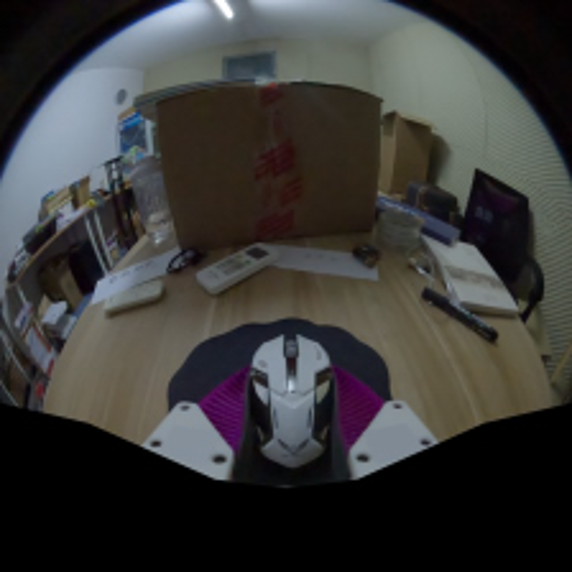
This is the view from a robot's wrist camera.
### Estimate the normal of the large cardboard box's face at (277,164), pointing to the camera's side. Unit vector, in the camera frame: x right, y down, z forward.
[0.19, 0.60, -0.78]

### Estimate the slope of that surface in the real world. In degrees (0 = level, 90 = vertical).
90 deg.

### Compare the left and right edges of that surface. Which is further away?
Right.

